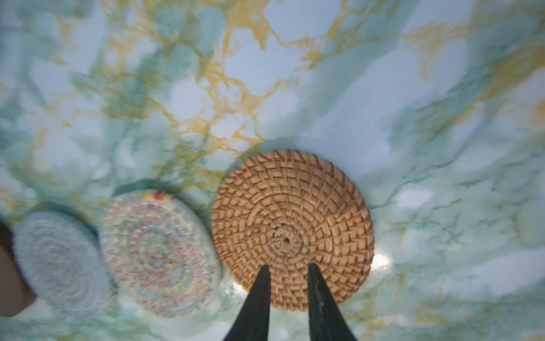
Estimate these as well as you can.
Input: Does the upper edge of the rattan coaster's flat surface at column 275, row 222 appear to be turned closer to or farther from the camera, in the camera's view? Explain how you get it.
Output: Normal (right, down, forward): (-0.25, 0.25, -0.93)
Result: Closer.
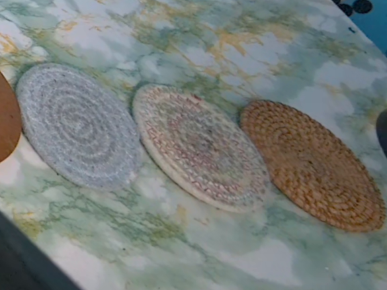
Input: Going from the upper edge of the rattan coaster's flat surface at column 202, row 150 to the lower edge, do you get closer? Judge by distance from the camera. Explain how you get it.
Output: Normal (right, down, forward): (0.65, -0.46, -0.61)
Result: Yes.
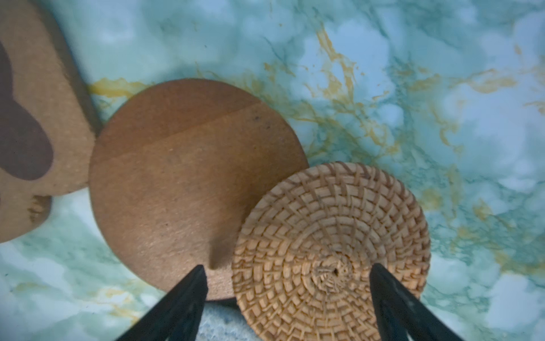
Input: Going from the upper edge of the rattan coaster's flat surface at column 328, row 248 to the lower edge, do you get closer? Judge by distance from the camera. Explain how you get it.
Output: Normal (right, down, forward): (0.03, 0.19, -0.98)
Result: No.
